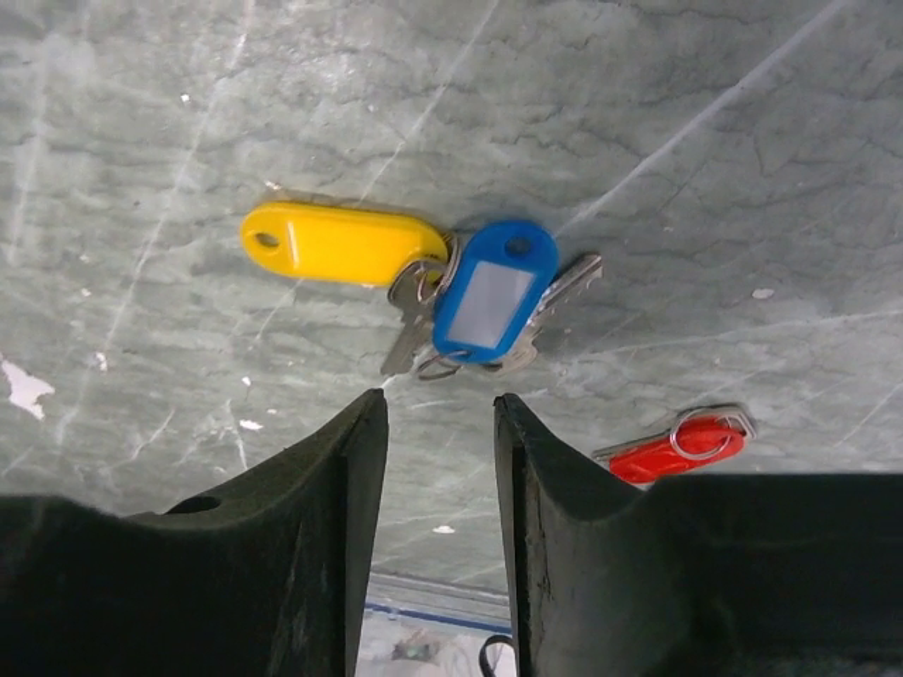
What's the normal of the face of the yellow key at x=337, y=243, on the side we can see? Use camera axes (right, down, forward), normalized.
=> x=-0.09, y=0.76, z=-0.65
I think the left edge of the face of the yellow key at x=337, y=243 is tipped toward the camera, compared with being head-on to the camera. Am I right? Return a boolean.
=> false
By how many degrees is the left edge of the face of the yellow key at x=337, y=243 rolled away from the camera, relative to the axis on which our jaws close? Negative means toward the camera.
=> 4
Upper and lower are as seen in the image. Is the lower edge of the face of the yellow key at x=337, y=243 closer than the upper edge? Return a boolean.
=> false
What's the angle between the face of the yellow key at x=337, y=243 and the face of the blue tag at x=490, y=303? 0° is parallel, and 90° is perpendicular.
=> 4 degrees
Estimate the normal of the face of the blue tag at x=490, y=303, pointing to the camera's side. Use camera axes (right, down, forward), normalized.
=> x=-0.03, y=0.75, z=-0.67
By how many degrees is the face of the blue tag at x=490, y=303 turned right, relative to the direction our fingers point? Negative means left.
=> -1
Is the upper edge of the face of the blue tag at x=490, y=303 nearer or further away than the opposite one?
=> nearer
